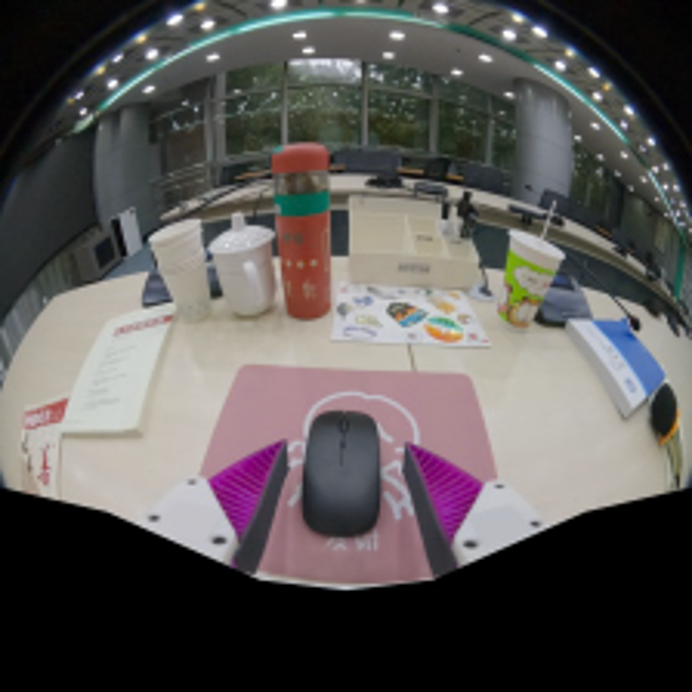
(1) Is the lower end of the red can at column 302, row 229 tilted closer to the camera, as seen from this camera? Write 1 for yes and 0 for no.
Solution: 0
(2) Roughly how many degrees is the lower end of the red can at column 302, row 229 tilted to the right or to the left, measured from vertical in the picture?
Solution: Right by 3 degrees
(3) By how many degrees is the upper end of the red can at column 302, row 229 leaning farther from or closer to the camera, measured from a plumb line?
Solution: Farther by 3 degrees
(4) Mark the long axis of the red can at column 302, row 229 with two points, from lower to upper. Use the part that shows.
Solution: column 309, row 317 and column 299, row 143
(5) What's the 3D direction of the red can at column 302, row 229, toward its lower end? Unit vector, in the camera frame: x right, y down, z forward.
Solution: [0.00, 0.78, 0.63]
